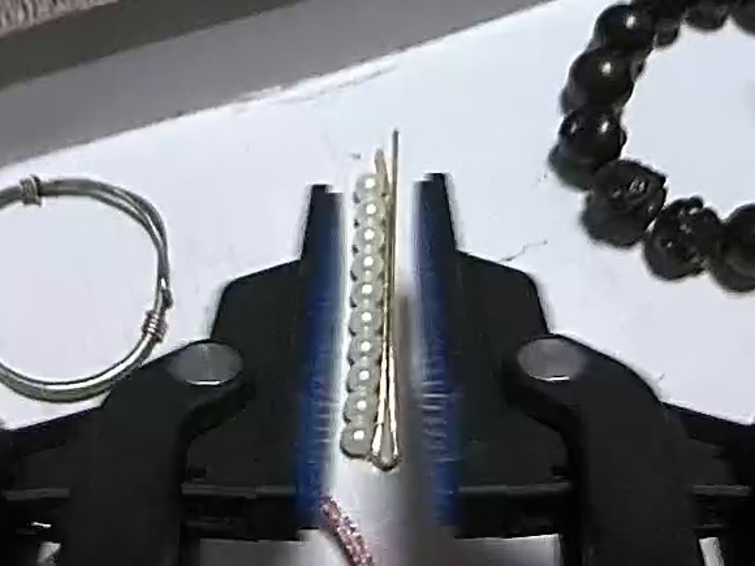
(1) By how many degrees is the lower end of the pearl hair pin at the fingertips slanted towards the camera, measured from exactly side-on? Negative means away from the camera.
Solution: 21
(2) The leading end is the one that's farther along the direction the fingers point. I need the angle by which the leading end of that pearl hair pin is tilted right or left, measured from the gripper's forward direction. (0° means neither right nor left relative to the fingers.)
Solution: 0 degrees.
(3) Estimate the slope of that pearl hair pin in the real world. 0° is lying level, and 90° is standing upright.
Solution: 0 degrees.
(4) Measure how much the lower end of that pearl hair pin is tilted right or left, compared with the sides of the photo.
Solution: 0 degrees.
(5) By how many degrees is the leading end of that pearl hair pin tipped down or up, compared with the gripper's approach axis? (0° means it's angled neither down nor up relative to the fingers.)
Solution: Up by 34 degrees.
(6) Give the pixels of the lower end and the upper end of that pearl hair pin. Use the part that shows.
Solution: (370, 471) and (372, 132)
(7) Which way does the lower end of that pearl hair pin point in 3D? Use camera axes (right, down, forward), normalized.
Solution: (0.00, 0.93, -0.37)
